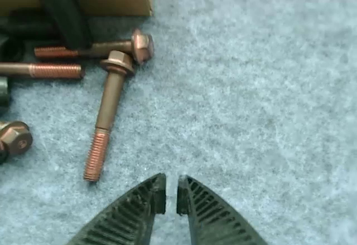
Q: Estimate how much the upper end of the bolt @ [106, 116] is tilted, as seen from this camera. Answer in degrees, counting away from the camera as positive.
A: 6
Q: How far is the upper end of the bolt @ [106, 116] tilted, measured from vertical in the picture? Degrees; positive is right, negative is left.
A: 13
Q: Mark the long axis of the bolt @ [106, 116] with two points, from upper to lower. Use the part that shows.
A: [121, 52] and [90, 181]
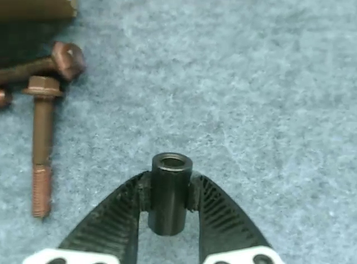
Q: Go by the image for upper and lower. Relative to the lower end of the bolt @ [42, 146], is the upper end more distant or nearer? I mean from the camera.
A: Nearer.
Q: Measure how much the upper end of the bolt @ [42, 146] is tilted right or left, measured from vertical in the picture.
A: Right by 2°.
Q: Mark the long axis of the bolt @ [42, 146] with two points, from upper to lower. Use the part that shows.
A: [44, 76] and [39, 217]
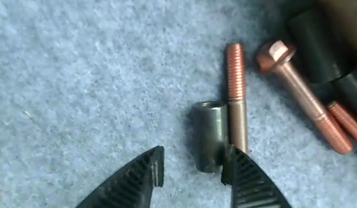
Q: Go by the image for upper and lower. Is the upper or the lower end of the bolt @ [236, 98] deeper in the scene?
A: Lower.
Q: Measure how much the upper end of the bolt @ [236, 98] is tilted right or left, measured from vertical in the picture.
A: Left by 3°.
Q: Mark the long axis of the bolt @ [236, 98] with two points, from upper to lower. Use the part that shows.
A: [234, 43] and [239, 154]
